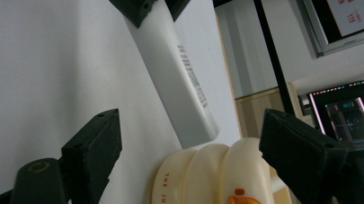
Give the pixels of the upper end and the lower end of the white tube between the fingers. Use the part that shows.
column 143, row 7 and column 202, row 143
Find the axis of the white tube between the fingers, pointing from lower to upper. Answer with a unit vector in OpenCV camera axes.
x=-0.40, y=-0.91, z=-0.03
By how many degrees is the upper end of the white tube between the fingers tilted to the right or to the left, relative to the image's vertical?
24° to the left
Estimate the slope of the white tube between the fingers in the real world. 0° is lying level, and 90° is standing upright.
4°
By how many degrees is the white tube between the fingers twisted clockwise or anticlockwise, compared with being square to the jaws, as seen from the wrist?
25° anticlockwise
